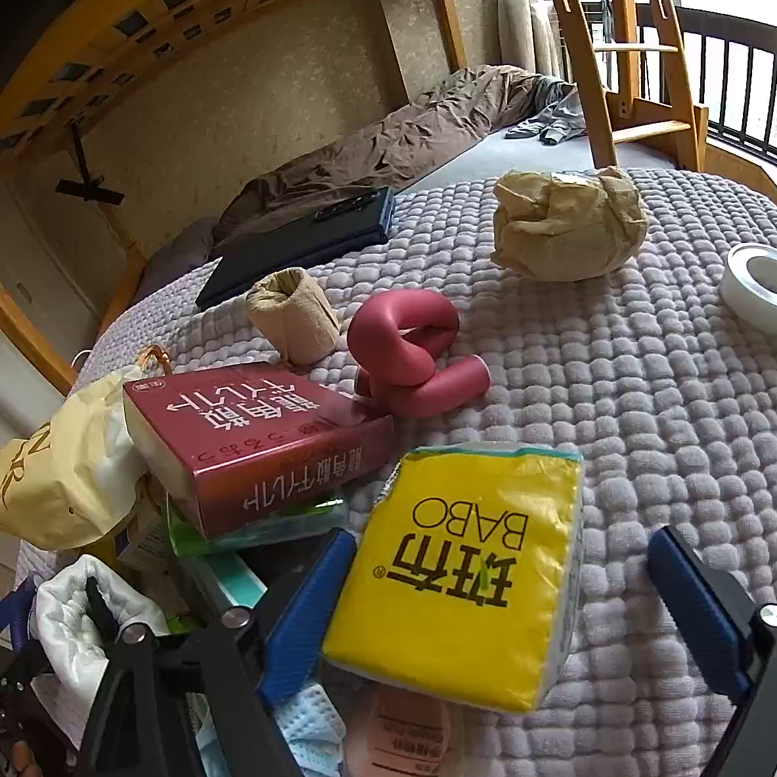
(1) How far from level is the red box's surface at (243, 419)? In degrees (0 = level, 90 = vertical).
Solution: 46°
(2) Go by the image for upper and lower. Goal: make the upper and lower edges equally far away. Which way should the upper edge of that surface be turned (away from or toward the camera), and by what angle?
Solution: turn it toward the camera by 66°
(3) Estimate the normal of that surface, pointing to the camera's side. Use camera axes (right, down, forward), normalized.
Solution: x=0.19, y=-0.93, z=-0.30
